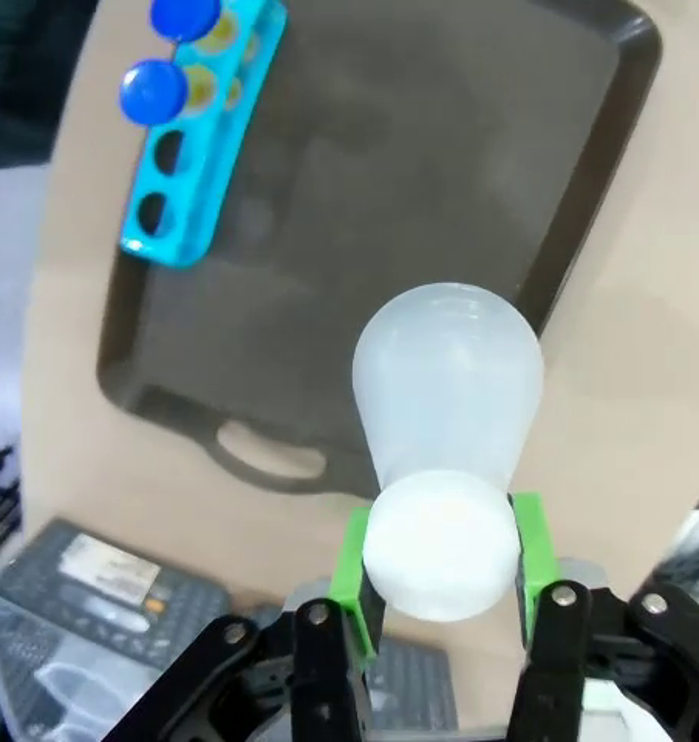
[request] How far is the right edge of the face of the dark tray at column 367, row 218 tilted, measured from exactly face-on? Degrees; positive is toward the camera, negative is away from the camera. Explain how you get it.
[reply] Normal (right, down, forward): [-0.10, 0.38, -0.92]
Result: 4
